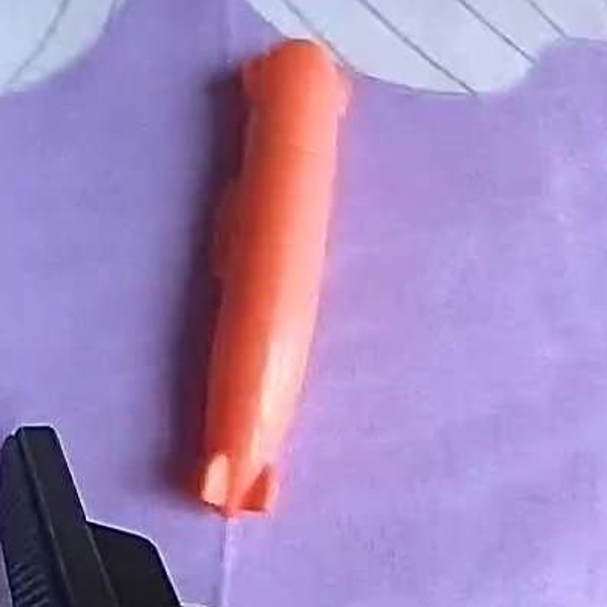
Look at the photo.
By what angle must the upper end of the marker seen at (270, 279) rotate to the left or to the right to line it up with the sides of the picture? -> Turn it 8° left.
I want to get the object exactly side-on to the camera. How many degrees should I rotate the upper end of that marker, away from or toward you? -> Turn it 17° toward me.
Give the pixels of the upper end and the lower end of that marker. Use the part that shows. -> (297, 38) and (227, 517)
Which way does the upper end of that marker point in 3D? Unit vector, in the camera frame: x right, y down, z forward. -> [0.13, -0.96, 0.25]
